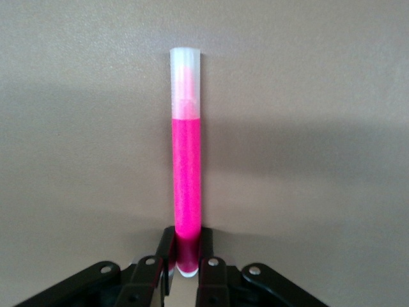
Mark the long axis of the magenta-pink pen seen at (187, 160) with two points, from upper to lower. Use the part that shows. (184, 47) and (190, 276)
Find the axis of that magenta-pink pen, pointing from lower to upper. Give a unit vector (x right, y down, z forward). (-0.01, -0.98, -0.20)
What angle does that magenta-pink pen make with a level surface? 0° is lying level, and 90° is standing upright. 2°
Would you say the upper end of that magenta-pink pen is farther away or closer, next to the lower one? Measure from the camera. closer
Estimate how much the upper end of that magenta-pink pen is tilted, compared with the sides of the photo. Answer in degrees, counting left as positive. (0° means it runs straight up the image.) 2
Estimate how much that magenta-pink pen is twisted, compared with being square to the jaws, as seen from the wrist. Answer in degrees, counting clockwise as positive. 0
